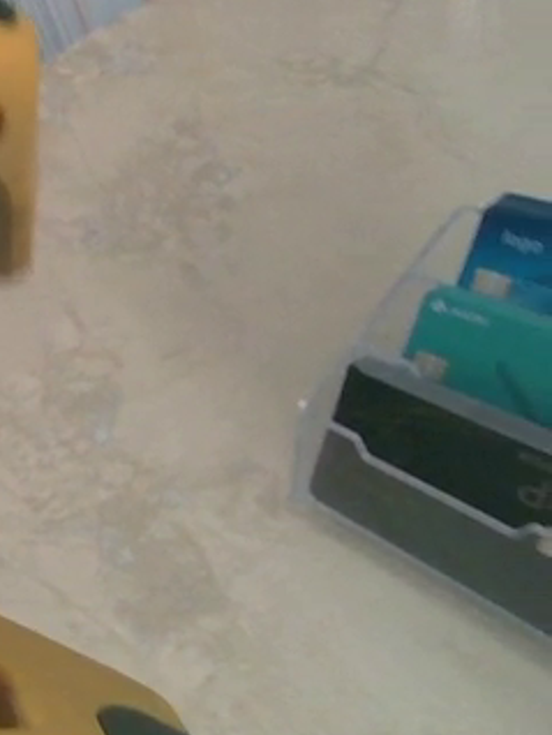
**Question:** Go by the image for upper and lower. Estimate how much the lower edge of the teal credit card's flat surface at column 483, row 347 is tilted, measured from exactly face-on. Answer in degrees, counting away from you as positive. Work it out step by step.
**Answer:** Normal (right, down, forward): x=-0.49, y=-0.07, z=-0.87
Result: -5

